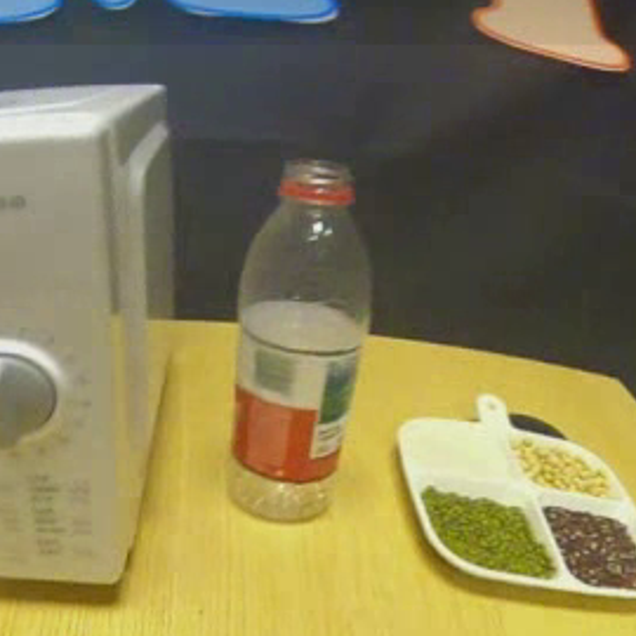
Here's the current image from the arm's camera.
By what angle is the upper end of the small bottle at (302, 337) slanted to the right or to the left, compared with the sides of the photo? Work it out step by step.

Ends: upper (318, 160); lower (277, 520)
Result: 7° to the right

